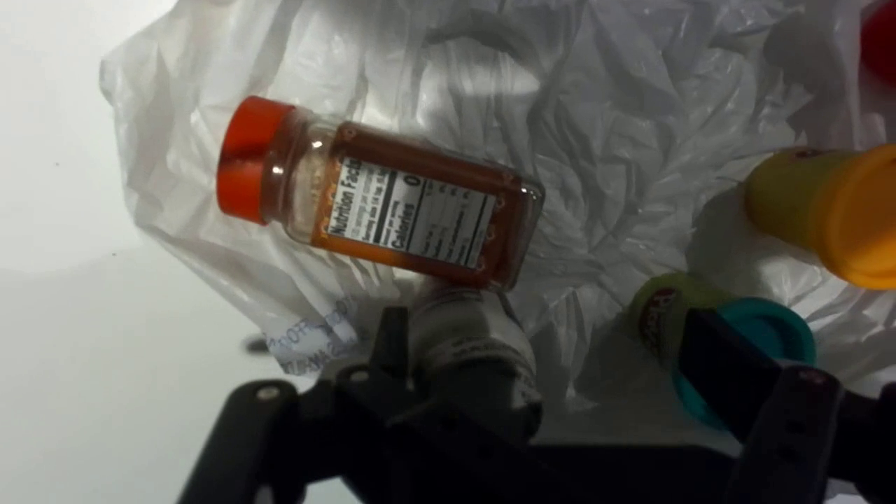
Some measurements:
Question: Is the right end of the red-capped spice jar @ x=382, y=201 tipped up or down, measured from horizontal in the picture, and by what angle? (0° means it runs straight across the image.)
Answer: Down by 17 degrees

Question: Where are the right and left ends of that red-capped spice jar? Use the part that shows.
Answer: x=530, y=246 and x=220, y=151

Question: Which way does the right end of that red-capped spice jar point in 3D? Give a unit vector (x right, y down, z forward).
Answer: [0.96, 0.29, 0.07]

